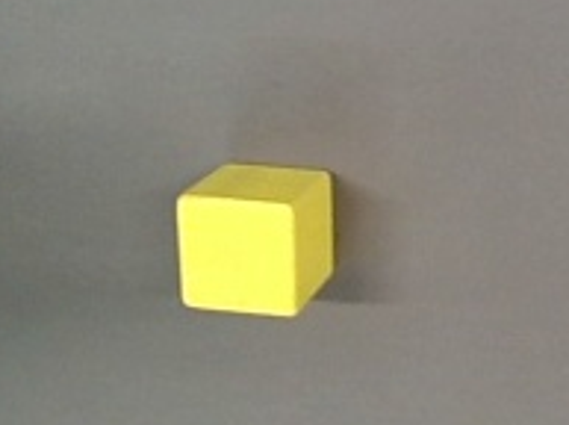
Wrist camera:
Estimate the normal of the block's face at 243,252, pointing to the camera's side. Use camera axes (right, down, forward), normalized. x=-0.35, y=0.30, z=-0.89
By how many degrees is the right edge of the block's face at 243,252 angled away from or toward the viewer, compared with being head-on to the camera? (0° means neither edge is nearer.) 24 degrees toward.
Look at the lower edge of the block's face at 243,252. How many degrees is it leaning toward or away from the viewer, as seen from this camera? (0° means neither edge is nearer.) 21 degrees away.
